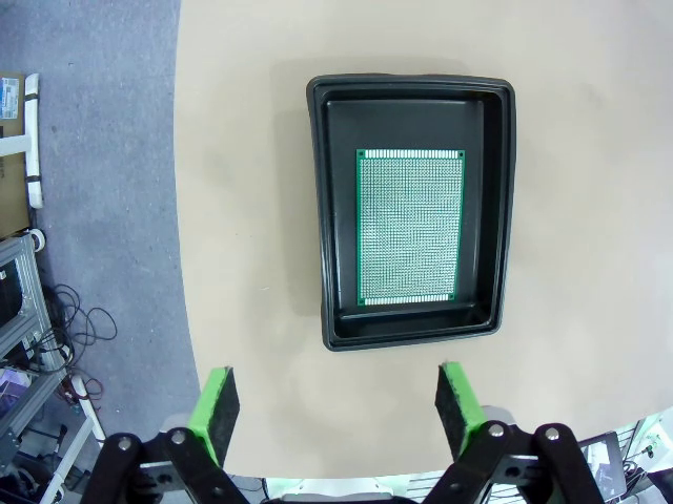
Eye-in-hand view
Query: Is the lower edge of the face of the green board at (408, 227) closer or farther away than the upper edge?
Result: farther away
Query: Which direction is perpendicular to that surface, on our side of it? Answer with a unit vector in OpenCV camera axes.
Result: (0.05, 0.33, -0.94)
